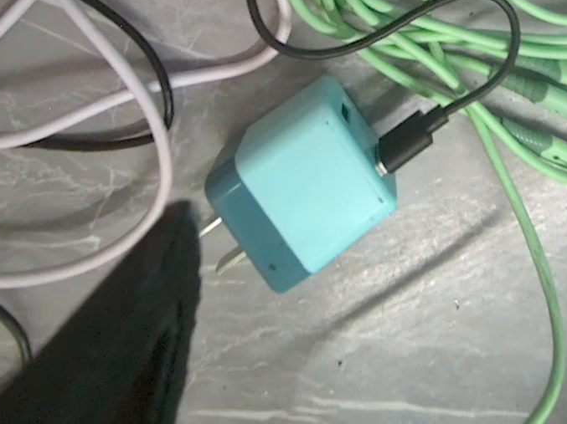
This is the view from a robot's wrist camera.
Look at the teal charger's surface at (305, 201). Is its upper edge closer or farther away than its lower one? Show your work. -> Normal (right, down, forward): x=-0.10, y=0.51, z=-0.86
Result: Closer.
